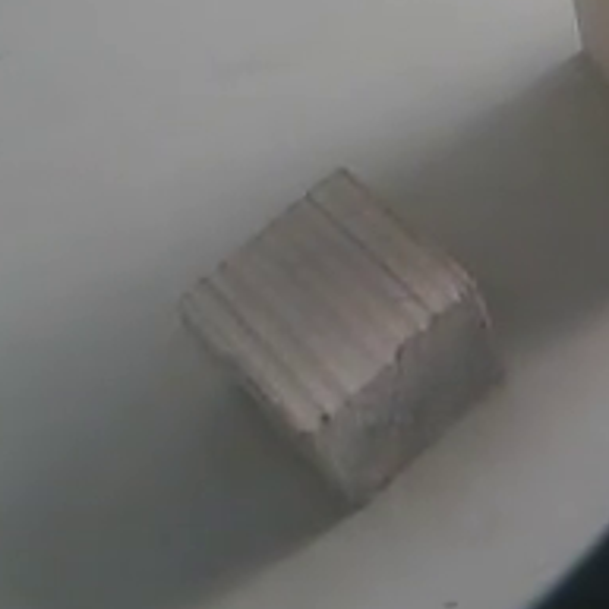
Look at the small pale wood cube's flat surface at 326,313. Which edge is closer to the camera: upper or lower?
The lower edge.
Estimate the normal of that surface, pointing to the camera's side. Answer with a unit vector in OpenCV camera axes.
x=-0.26, y=-0.44, z=-0.86
